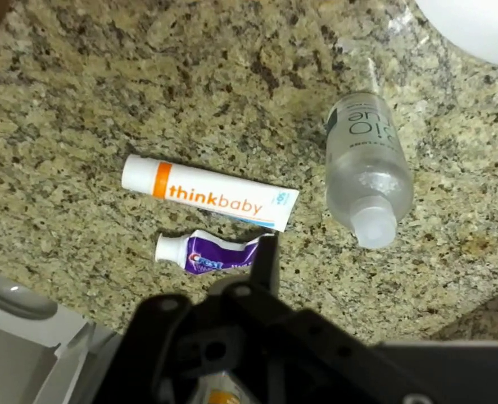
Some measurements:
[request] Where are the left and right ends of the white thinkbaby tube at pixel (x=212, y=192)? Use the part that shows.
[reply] (x=123, y=168) and (x=293, y=213)
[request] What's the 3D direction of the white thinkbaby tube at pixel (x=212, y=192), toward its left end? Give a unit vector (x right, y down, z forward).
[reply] x=-0.95, y=-0.26, z=-0.16
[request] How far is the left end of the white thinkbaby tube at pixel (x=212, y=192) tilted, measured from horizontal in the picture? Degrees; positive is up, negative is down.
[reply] 15
